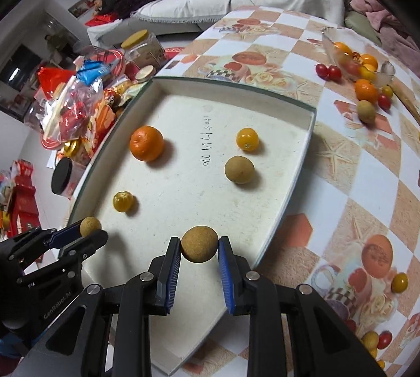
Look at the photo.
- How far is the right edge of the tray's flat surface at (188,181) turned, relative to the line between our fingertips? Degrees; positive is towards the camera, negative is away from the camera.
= 18
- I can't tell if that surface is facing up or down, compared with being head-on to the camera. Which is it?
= Up
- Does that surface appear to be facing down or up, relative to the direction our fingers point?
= Up
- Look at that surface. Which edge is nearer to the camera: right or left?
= The right edge
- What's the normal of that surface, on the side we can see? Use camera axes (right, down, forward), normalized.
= (-0.25, -0.27, -0.93)
